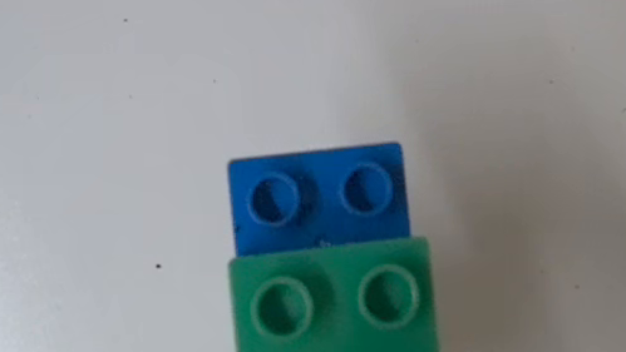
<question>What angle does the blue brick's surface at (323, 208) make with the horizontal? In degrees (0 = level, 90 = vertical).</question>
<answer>1 deg.</answer>
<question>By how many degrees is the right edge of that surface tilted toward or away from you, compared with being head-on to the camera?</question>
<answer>Away by 3 deg.</answer>
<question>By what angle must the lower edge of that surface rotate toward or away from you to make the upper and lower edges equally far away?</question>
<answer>Turn it away from me by 4 deg.</answer>
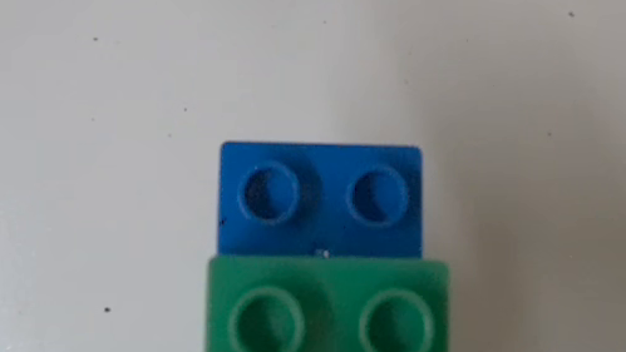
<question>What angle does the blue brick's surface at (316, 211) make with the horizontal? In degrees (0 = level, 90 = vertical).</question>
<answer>4 deg.</answer>
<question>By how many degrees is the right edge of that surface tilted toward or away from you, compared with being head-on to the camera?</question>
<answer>Away by 3 deg.</answer>
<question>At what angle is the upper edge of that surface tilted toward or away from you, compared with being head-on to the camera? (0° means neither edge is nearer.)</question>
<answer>Away by 5 deg.</answer>
